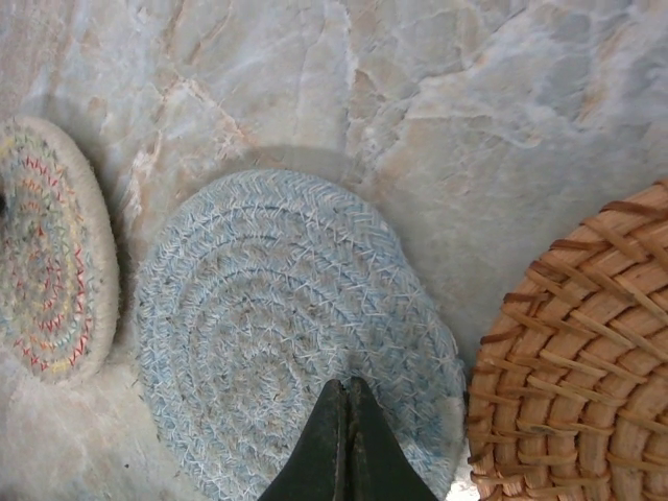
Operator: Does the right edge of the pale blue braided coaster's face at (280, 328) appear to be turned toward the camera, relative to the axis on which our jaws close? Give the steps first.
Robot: Normal (right, down, forward): x=-0.48, y=0.16, z=-0.86
Line between the fingertips: x=1.00, y=-0.01, z=-0.03
Result: yes
